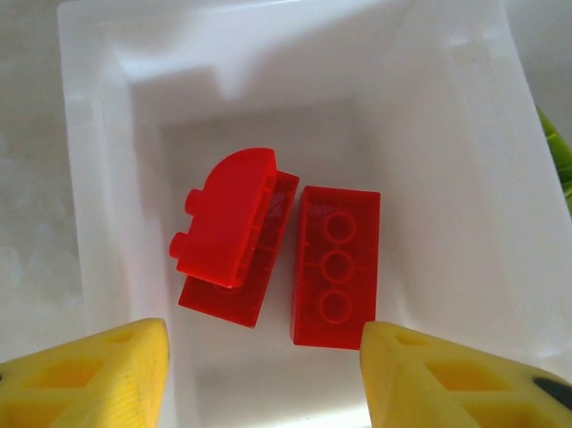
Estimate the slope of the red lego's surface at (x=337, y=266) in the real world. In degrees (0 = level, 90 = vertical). 3°
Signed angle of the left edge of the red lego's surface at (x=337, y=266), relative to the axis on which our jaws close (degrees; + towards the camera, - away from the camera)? -2
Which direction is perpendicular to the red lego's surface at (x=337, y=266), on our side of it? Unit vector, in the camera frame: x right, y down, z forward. (0.03, -0.12, -0.99)
